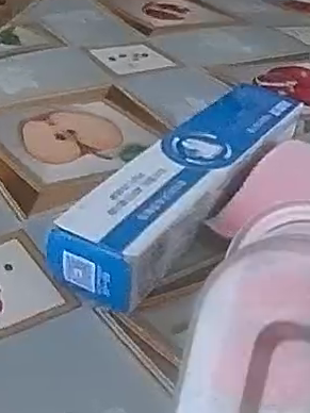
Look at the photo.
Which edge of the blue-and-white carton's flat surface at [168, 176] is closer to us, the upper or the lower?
The lower edge.
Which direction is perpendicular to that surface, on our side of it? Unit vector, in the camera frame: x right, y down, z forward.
(0.06, -0.83, -0.56)
